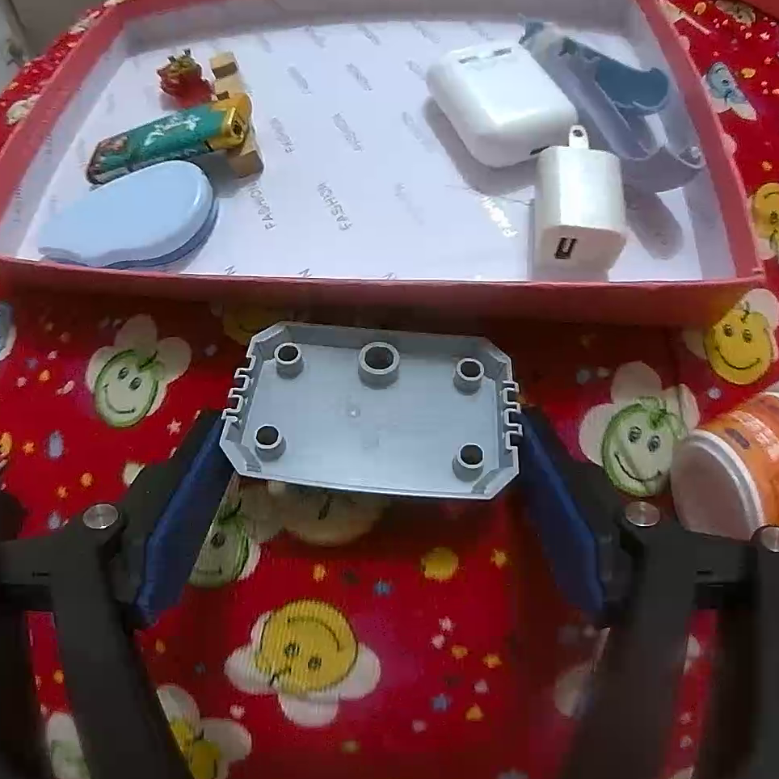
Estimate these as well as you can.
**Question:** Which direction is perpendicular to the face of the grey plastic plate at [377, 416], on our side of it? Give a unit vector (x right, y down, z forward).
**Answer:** (0.03, -0.47, -0.88)

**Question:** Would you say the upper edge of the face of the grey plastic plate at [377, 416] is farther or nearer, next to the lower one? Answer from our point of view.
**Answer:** Farther.

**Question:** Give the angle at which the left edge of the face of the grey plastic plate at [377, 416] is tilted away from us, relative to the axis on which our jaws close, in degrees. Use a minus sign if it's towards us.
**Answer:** 0

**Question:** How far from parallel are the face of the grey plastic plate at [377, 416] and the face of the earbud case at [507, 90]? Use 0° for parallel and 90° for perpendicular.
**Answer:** 18°.

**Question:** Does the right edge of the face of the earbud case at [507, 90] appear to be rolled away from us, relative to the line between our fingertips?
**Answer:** Nope.

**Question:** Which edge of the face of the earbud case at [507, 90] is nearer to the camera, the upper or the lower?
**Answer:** Lower.

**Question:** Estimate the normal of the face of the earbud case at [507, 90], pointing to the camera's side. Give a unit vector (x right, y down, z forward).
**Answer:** (-0.11, -0.21, -0.97)

